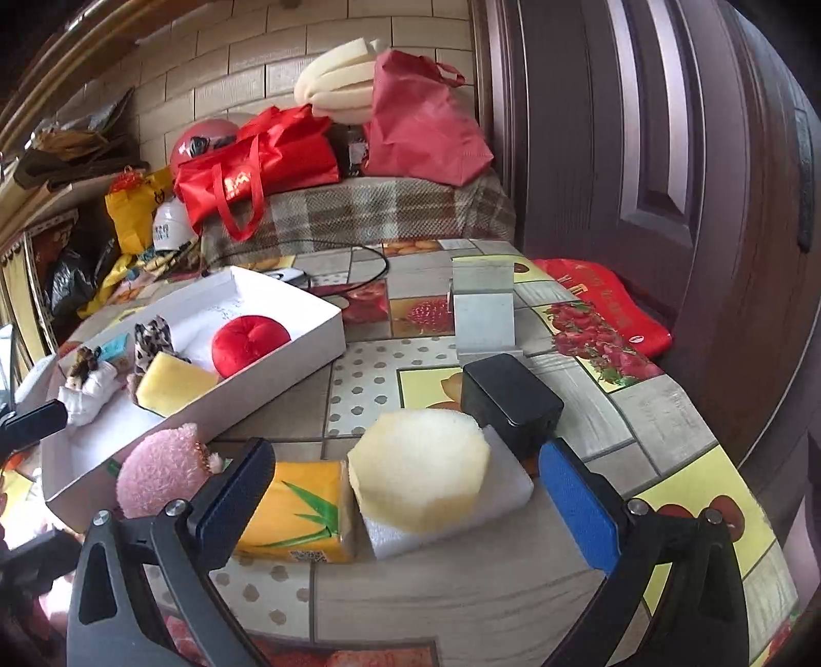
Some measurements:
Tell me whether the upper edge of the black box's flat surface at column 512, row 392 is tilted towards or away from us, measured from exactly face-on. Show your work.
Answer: Normal (right, down, forward): (-0.04, -0.86, -0.51)
Result: away
